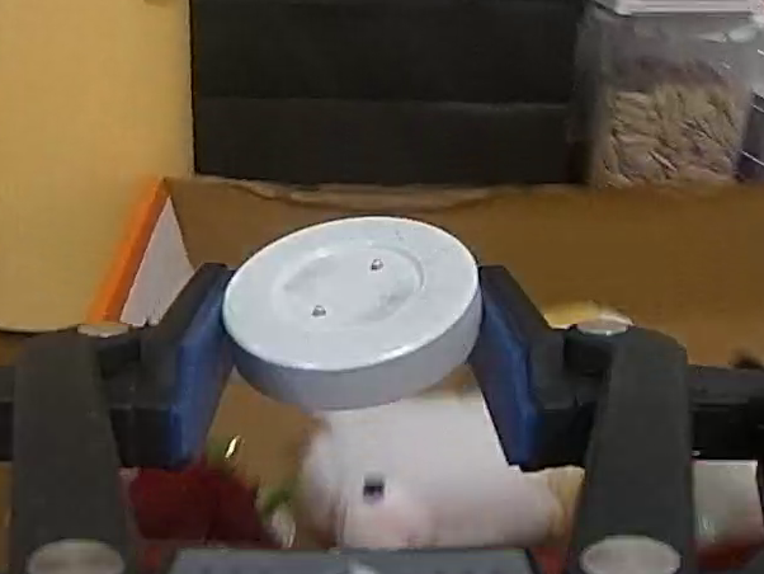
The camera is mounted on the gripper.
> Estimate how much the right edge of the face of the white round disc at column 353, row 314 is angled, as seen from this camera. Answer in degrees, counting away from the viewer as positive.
-9
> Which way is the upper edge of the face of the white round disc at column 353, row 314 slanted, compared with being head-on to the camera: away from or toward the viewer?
Away
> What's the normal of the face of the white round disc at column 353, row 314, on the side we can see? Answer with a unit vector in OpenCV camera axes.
(-0.09, -0.73, -0.68)
